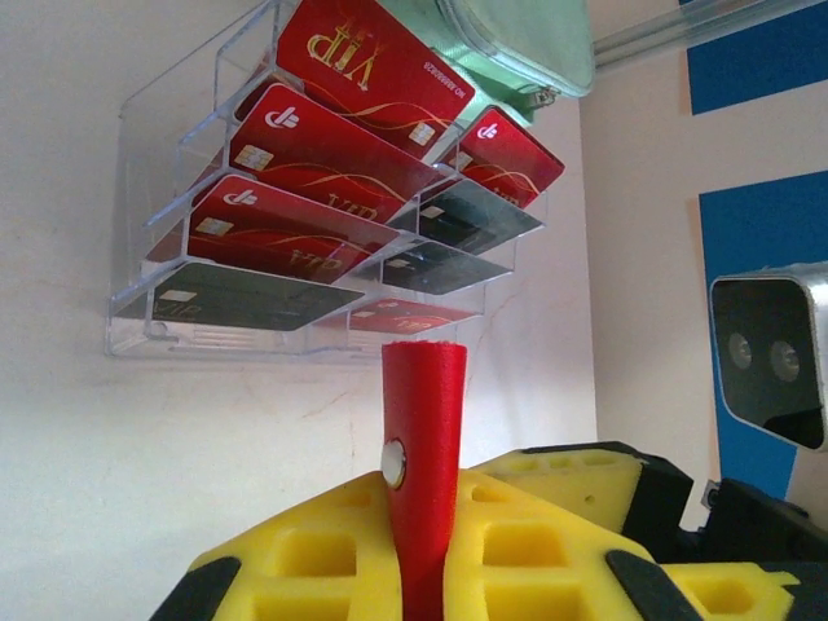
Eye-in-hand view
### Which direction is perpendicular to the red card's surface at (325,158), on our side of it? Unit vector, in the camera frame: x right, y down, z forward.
x=0.41, y=0.82, z=-0.39

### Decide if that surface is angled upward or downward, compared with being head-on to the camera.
down

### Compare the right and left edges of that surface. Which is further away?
right

